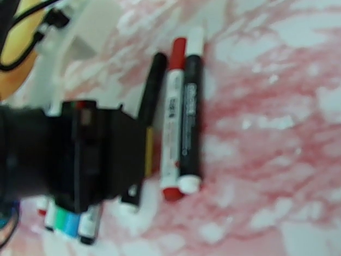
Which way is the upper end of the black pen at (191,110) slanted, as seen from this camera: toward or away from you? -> Away.
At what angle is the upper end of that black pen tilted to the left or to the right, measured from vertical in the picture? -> Right by 2 degrees.
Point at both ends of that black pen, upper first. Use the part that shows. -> (197,27) and (190,194)
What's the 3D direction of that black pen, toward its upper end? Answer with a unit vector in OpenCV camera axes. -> [0.04, -0.87, 0.50]
